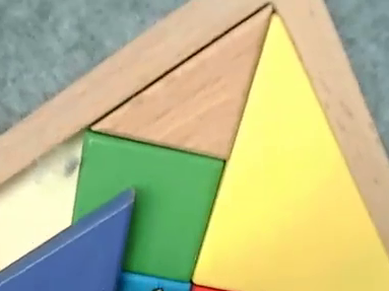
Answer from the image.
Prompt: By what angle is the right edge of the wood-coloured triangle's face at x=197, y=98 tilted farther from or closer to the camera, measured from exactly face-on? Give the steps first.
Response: Normal (right, down, forward): (0.11, 0.21, -0.97)
Result: Farther by 7°.

